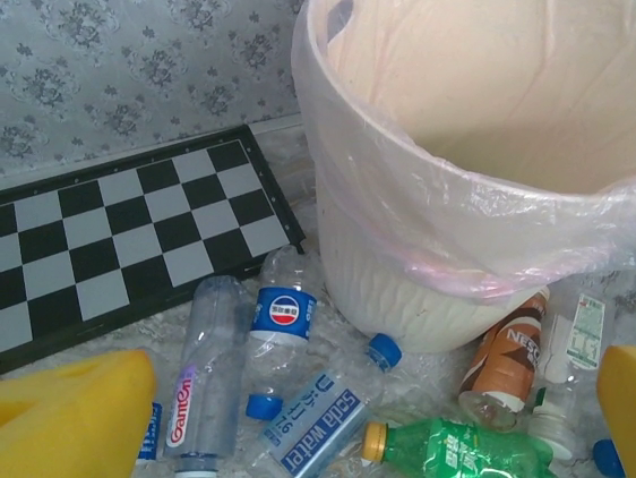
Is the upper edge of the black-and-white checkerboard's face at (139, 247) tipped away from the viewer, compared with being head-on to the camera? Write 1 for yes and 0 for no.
1
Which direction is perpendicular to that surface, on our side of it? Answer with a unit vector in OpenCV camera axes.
(0.04, -0.51, -0.86)
